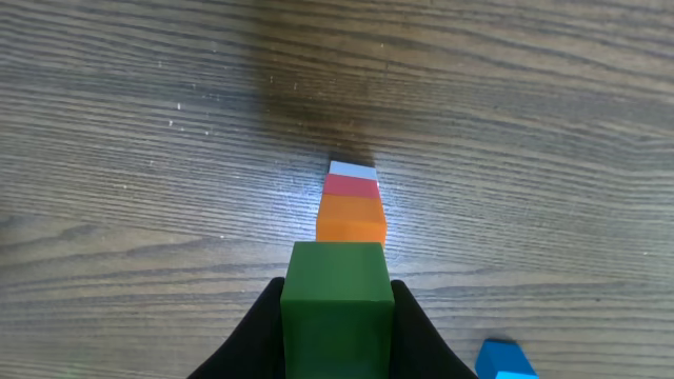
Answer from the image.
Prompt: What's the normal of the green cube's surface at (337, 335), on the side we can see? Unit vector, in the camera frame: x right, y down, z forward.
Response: x=0.01, y=0.28, z=-0.96

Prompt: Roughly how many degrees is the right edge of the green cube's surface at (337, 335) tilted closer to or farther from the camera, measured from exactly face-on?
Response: 1 degree farther

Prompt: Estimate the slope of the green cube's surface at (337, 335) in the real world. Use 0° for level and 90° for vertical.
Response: 3 degrees

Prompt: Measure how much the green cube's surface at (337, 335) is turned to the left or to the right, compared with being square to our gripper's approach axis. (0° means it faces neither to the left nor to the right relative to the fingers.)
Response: 1 degree right

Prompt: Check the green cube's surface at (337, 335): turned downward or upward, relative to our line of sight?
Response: Down

